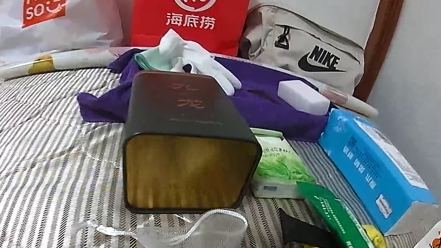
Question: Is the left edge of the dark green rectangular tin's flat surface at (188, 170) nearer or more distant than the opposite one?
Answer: Nearer

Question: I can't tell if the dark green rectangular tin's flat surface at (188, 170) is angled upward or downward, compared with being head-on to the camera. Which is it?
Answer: Downward

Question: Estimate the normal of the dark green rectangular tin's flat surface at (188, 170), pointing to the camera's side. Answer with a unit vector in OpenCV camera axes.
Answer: [0.23, 0.49, -0.84]

